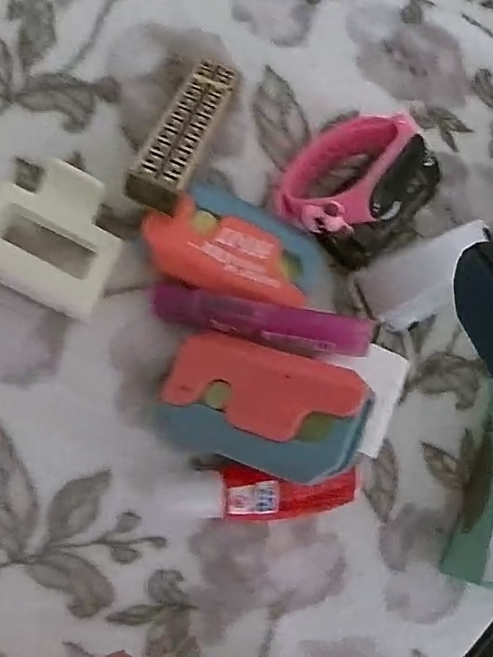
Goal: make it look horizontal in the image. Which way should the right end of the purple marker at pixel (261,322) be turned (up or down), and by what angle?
Turn it up by 12°.
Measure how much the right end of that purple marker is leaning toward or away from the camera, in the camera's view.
Toward the camera by 9°.
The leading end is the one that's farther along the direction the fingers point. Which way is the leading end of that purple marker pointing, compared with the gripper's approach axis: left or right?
Left.
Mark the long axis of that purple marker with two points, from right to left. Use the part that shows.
(372,342) and (151,296)
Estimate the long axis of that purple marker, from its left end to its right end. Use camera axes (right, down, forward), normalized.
x=0.96, y=0.22, z=-0.17
